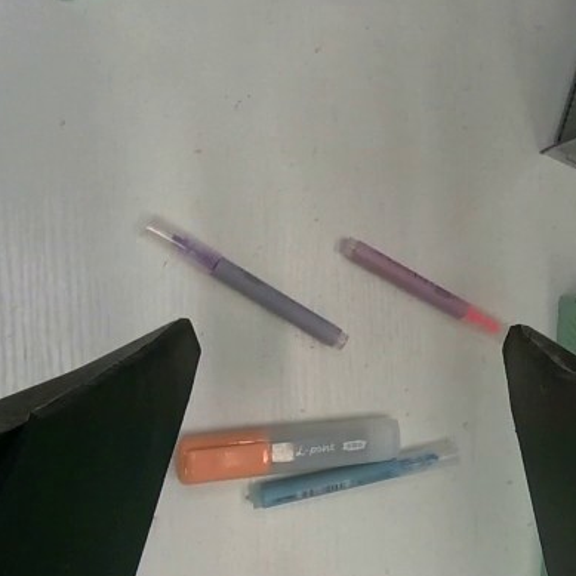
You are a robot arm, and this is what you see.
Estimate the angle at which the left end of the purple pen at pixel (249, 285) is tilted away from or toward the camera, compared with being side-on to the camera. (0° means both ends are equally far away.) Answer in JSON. {"direction": "toward", "degrees": 3}
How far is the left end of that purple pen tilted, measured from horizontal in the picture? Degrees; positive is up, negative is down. 32
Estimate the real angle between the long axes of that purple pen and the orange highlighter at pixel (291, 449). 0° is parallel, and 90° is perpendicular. 34 degrees
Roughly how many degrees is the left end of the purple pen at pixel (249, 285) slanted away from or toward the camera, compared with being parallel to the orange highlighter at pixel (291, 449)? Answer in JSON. {"direction": "away", "degrees": 8}
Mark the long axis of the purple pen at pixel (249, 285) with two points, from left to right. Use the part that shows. (147, 222) and (345, 344)
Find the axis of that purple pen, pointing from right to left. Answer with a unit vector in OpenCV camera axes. [-0.84, -0.53, -0.11]
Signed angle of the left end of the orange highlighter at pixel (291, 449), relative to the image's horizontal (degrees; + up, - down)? -7
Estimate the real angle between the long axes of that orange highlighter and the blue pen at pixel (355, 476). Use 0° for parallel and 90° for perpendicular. 5 degrees
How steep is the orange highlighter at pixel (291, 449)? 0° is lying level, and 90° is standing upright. 5 degrees
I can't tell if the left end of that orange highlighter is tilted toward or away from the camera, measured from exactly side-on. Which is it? Toward
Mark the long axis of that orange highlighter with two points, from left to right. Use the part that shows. (176, 463) and (399, 434)
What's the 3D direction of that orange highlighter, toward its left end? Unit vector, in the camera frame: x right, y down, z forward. [-0.96, 0.02, -0.26]
